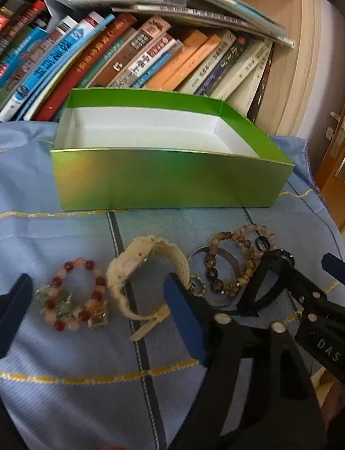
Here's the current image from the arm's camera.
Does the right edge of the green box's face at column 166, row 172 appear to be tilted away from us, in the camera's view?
Yes
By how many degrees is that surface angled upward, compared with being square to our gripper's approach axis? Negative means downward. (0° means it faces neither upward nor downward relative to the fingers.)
-35
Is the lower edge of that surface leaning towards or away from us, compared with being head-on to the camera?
Away
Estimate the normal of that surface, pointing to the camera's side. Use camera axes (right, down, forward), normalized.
(0.24, 0.79, -0.57)
